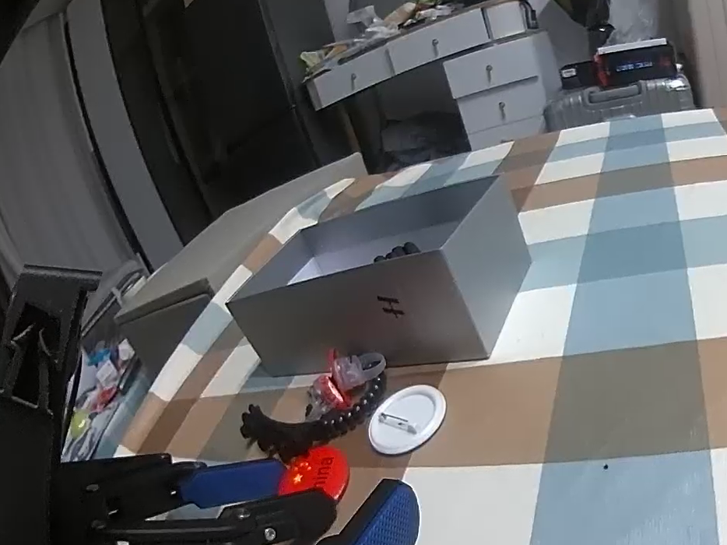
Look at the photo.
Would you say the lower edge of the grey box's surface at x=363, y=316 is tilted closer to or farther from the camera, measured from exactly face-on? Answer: farther from the camera
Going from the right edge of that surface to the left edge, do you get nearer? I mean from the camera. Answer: nope
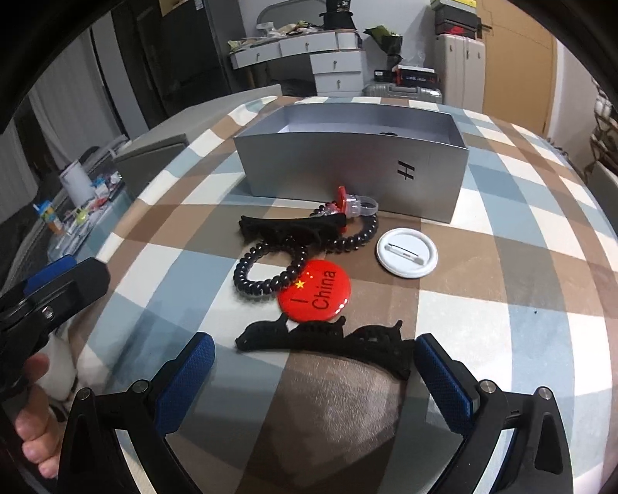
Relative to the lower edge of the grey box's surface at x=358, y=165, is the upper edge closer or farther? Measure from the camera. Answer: closer
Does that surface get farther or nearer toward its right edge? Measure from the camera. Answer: nearer
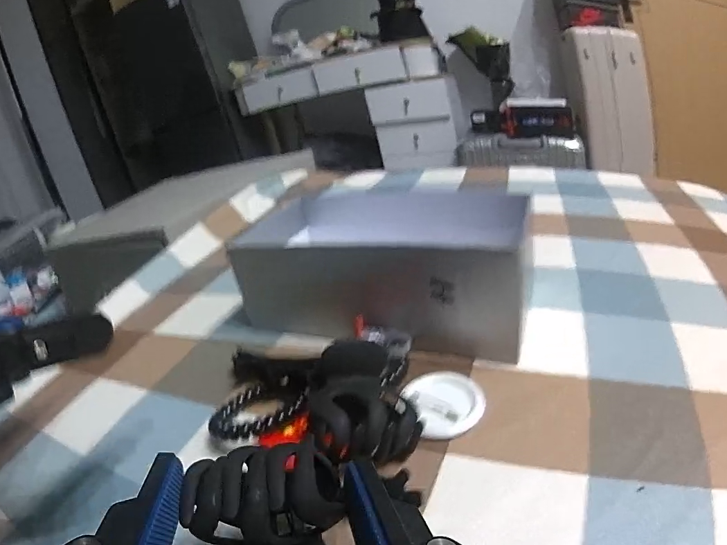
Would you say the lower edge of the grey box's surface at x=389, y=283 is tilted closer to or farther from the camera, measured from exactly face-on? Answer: farther from the camera
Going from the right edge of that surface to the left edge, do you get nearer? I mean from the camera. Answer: nope
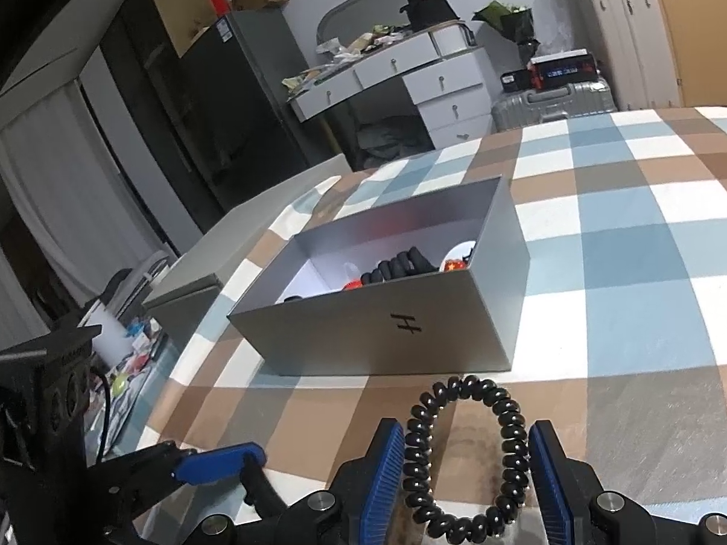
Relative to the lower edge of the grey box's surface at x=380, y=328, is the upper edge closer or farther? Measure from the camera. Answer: closer
